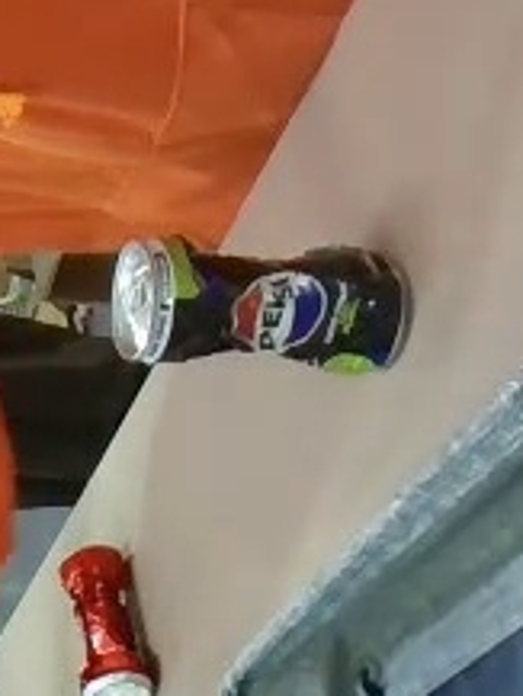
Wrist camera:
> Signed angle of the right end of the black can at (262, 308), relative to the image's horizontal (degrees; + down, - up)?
4
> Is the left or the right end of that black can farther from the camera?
the right end
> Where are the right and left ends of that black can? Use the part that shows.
(409, 320) and (115, 301)
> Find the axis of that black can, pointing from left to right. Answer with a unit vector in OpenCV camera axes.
[0.88, 0.04, 0.47]
